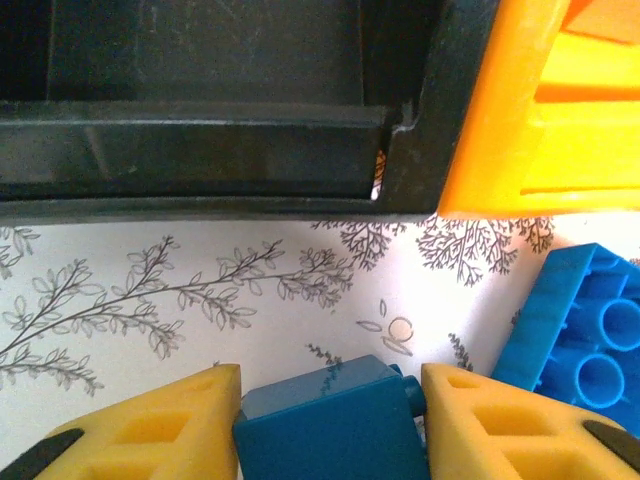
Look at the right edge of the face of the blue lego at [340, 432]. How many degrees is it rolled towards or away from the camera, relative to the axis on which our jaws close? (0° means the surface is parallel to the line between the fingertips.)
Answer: Away by 6 deg.
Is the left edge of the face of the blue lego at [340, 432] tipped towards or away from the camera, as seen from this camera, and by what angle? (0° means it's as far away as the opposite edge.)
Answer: Towards by 8 deg.
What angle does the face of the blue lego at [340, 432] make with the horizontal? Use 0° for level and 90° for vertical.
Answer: 1 deg.
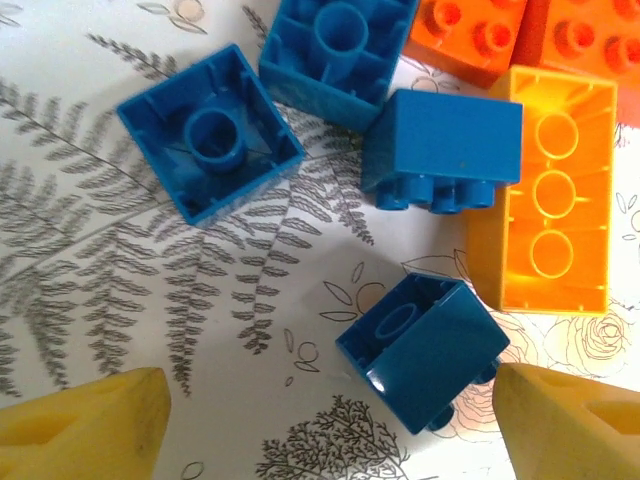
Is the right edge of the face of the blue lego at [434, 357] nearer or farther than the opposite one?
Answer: Farther.
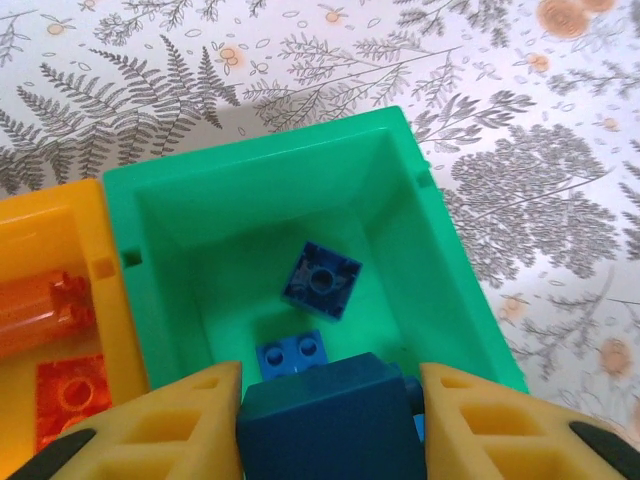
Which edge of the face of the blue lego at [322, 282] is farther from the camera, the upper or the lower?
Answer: Upper.
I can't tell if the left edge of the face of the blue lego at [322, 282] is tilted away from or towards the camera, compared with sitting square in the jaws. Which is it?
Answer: Towards.
